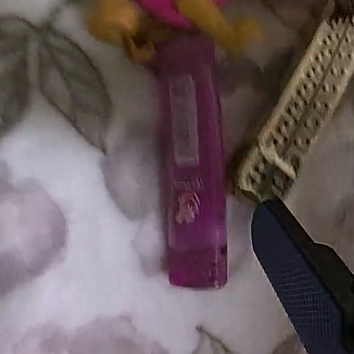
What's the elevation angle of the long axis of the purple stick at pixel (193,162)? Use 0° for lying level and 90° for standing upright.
0°
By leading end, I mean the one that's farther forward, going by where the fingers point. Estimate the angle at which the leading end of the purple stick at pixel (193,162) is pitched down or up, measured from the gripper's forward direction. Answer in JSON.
{"direction": "up", "degrees": 69}
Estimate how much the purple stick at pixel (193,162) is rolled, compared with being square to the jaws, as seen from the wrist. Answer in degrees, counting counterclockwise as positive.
5
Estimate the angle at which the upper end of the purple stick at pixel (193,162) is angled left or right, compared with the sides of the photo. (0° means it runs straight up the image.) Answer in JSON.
{"direction": "left", "degrees": 4}
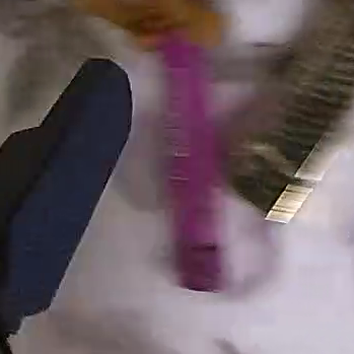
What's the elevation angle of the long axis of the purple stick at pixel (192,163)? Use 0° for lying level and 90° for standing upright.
3°
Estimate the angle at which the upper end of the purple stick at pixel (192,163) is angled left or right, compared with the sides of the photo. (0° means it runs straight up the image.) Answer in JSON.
{"direction": "left", "degrees": 4}
